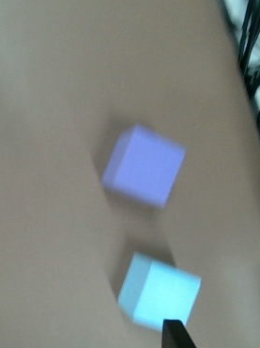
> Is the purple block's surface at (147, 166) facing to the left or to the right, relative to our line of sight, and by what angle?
20° right.
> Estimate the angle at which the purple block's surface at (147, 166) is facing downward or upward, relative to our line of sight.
4° up.
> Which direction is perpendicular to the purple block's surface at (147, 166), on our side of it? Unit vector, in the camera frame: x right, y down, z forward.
(0.30, -0.04, -0.95)
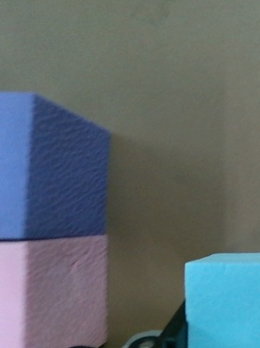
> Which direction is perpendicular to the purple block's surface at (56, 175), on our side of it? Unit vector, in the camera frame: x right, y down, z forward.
(0.90, -0.01, -0.43)
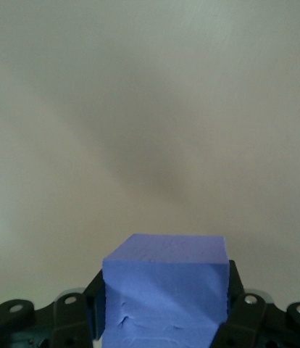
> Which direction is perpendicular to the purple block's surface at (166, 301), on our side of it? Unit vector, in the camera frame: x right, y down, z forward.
(-0.19, -0.01, -0.98)
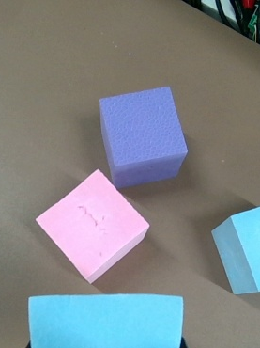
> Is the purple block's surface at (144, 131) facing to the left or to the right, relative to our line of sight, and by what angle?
4° right.
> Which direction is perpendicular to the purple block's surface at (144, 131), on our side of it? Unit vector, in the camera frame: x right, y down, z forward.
(0.03, -0.34, -0.94)
